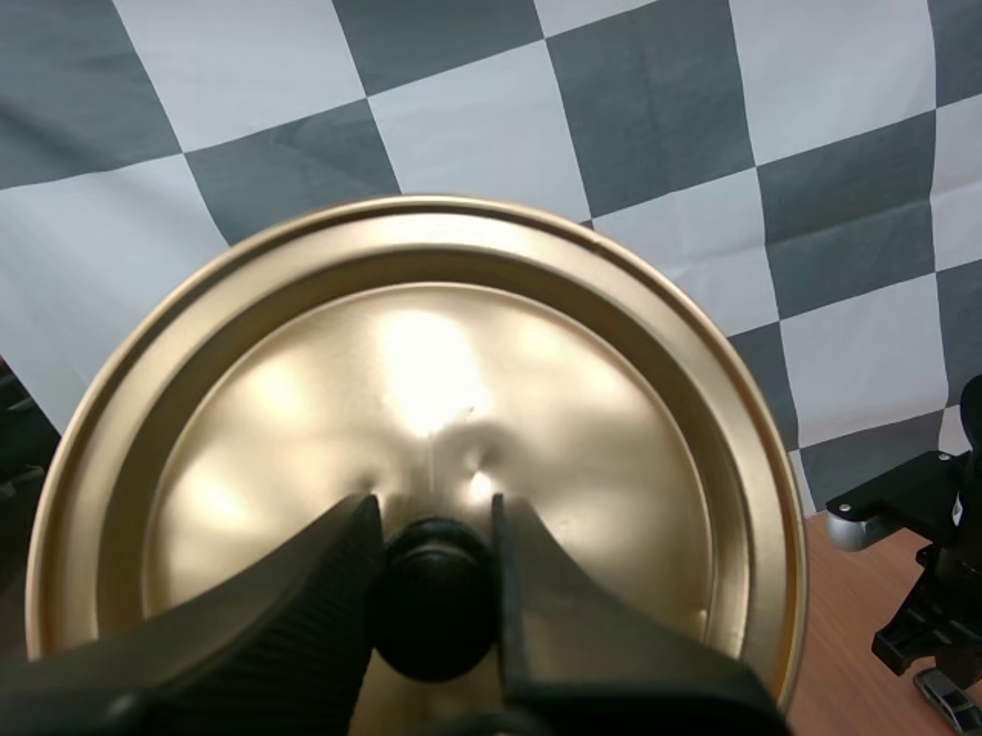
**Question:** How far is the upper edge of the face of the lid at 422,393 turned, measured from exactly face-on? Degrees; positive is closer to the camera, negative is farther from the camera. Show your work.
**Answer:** Normal (right, down, forward): [0.02, -0.07, -1.00]
Result: -2

